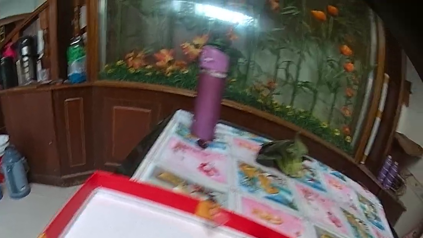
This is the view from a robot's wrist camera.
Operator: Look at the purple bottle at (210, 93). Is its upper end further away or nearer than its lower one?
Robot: nearer
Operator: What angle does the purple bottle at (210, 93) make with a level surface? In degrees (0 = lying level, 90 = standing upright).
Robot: 85°
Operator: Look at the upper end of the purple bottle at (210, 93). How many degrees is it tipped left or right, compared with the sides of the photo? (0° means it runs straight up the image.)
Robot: right by 8°
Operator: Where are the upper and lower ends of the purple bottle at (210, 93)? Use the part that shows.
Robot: (215, 46) and (202, 140)
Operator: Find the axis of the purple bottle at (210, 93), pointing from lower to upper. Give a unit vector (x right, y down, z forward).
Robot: x=0.20, y=-0.94, z=-0.26
